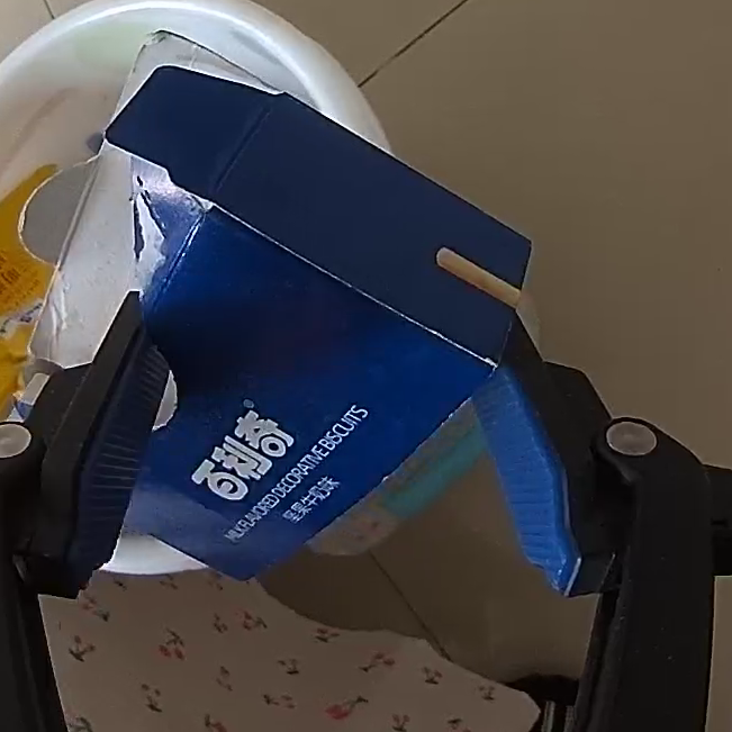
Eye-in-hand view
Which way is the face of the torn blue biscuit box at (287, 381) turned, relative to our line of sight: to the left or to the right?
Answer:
Left.
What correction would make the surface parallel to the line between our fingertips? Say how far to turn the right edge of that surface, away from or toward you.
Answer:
Turn it away from me by 10°.
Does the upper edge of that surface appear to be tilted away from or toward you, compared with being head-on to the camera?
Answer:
Toward.
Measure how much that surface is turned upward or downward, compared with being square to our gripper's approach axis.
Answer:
Down by 8°.
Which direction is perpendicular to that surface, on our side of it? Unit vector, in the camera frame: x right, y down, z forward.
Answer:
[-0.11, 0.67, -0.74]
